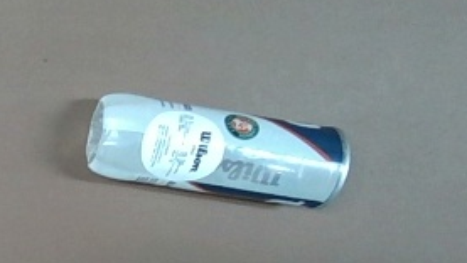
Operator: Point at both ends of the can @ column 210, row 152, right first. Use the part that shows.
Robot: column 346, row 176 and column 89, row 132
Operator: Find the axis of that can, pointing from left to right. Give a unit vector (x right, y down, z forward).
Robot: (0.91, 0.20, 0.37)
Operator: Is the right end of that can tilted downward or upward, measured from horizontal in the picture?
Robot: Down.
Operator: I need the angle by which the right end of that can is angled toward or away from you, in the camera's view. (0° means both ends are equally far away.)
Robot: 21° away.
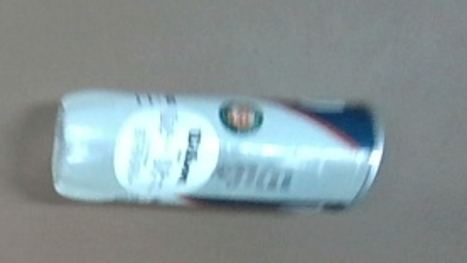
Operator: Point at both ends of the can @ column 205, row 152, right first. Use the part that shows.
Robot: column 381, row 159 and column 53, row 146
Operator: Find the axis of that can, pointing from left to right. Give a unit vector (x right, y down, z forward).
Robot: (0.94, 0.10, 0.33)
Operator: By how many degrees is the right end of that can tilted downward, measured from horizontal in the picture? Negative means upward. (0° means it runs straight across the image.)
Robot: 2
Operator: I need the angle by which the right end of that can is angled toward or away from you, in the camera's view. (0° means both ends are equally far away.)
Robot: 19° away.
